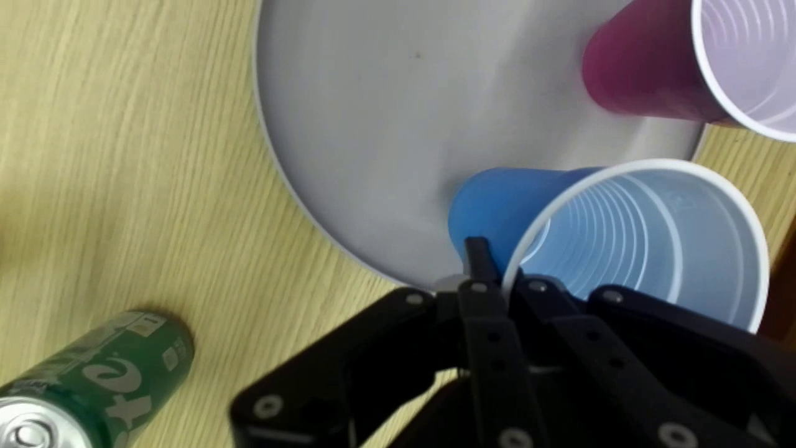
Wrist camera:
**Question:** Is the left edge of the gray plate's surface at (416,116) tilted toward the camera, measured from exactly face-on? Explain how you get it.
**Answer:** Normal (right, down, forward): [0.11, 0.13, -0.99]
Result: Yes

